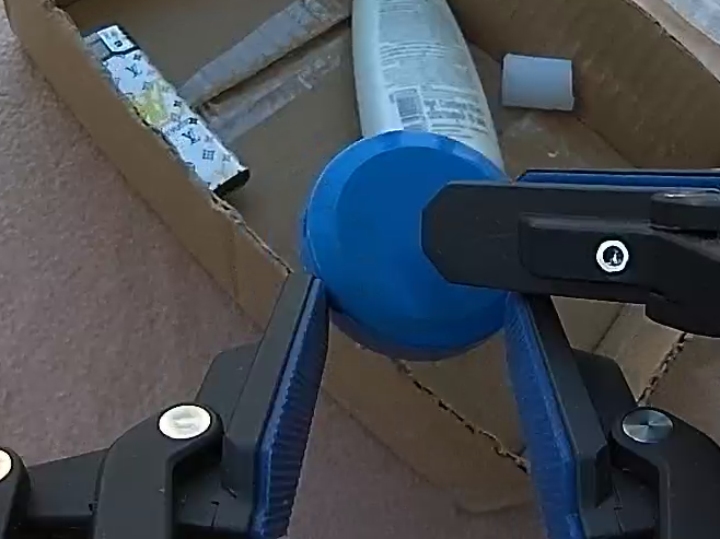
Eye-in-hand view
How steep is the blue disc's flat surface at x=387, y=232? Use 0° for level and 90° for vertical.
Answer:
14°
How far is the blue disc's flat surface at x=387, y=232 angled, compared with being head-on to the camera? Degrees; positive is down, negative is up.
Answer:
-18
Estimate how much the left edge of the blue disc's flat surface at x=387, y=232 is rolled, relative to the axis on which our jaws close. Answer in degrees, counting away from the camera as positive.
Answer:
-6
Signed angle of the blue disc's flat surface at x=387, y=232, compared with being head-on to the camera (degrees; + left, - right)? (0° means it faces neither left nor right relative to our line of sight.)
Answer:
-4
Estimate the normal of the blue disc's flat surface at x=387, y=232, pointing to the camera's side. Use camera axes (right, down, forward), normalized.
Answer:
x=0.03, y=-0.26, z=-0.96
